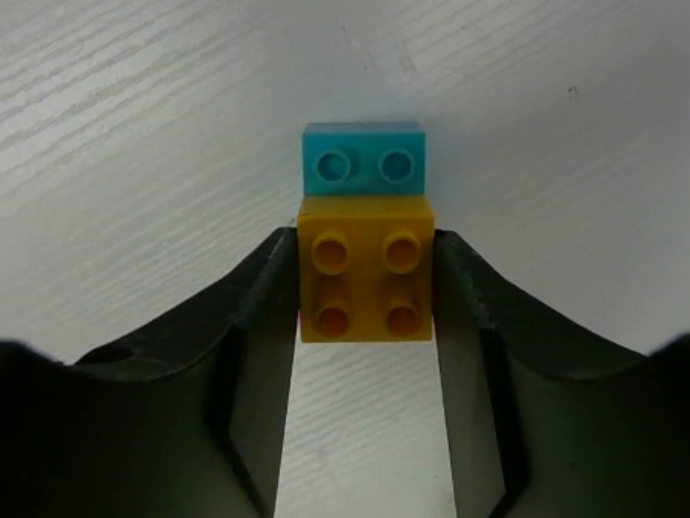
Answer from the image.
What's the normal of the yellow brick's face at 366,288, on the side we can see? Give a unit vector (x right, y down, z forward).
[-0.03, 0.34, -0.94]
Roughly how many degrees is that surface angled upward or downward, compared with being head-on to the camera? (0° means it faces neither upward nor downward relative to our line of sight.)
23° down.
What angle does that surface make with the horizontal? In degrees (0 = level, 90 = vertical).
2°.
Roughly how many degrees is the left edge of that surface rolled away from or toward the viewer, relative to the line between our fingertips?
1° toward.
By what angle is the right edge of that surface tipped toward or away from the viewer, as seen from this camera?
0°.
